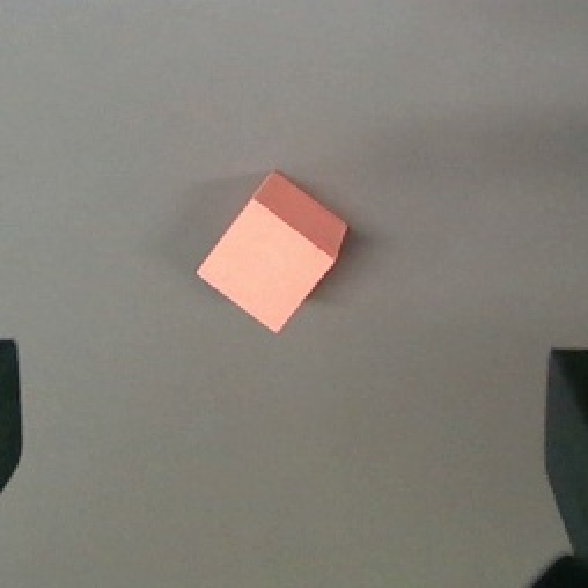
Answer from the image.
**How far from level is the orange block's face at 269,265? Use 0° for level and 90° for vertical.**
1°.

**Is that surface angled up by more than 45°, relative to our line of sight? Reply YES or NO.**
NO

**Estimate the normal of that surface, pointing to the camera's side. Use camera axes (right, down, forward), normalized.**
[-0.16, 0.40, -0.90]

